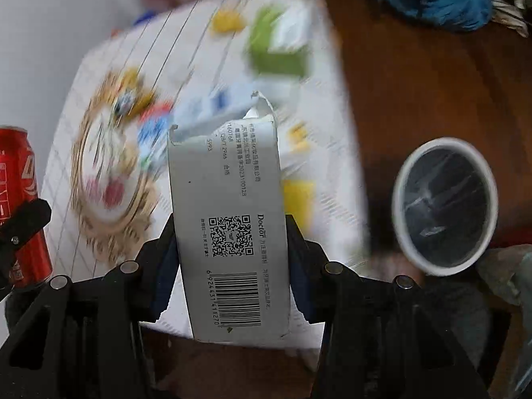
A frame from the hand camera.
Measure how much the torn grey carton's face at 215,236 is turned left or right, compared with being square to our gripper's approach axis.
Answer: 6° left
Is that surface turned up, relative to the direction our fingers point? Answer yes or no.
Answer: yes
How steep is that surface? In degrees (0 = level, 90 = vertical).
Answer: 21°
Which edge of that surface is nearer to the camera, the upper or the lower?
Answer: the upper edge
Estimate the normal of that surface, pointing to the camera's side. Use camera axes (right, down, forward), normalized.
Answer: x=0.04, y=0.09, z=-1.00
